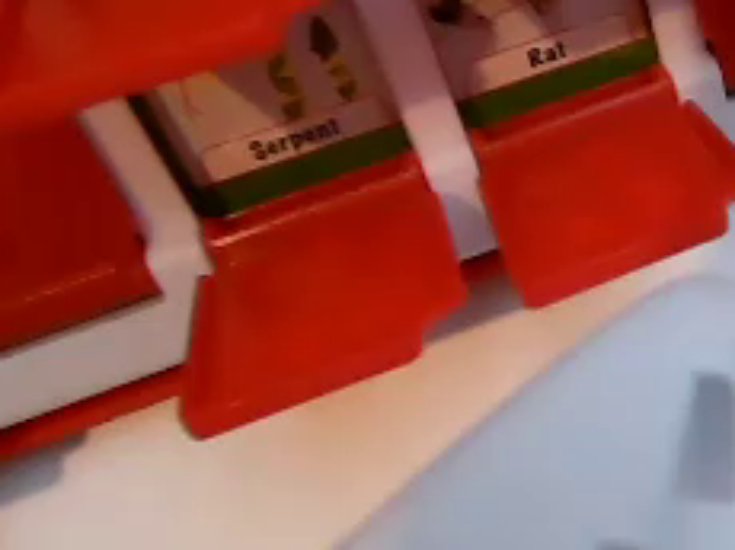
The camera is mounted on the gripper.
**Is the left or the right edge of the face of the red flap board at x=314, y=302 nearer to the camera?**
the right edge

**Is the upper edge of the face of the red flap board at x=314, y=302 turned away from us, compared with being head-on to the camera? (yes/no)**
yes

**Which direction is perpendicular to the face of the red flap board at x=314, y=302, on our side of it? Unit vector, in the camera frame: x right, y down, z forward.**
[-0.33, -0.80, -0.50]

